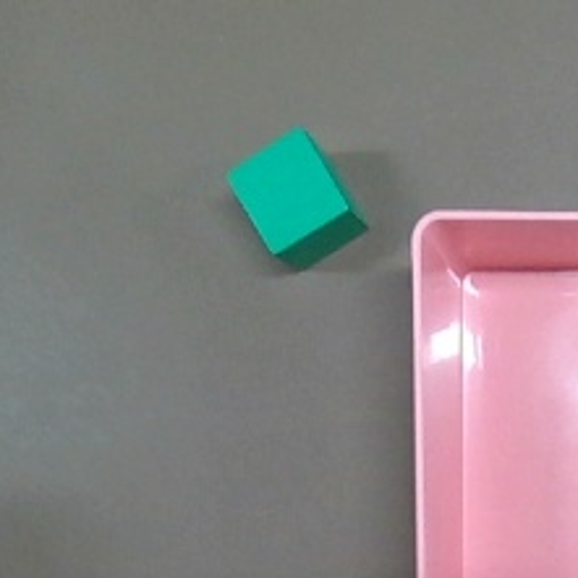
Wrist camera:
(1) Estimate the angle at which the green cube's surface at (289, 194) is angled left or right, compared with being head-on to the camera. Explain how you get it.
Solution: Normal (right, down, forward): [-0.28, -0.12, -0.95]
Result: left by 16 deg
